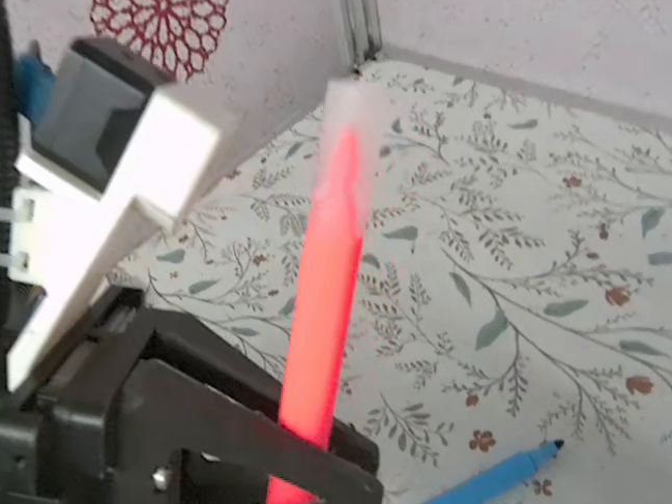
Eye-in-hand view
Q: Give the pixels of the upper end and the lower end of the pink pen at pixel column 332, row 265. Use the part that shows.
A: column 363, row 82 and column 301, row 441
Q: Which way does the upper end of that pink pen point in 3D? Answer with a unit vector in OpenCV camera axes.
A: (0.16, -0.94, -0.29)
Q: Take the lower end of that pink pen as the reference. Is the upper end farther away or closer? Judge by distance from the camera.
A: Closer
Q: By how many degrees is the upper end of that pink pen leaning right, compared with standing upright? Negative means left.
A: 25
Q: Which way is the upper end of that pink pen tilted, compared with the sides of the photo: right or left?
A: Right
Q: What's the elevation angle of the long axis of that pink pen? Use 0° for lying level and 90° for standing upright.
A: 58 degrees
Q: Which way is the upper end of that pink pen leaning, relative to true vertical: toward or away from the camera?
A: Away from the camera
